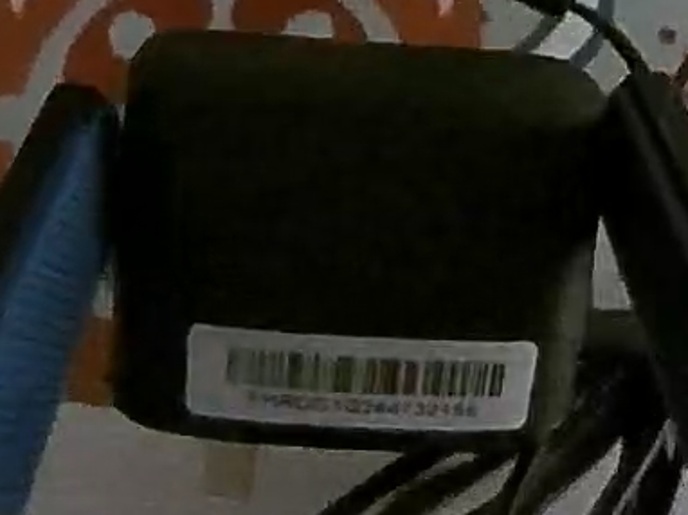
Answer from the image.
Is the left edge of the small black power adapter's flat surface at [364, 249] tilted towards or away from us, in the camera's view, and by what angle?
2 degrees away
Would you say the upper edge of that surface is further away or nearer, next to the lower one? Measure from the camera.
Nearer
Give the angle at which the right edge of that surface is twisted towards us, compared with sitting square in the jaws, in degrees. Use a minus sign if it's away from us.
2
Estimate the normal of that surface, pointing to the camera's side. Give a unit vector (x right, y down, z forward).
(-0.04, 0.16, -0.99)
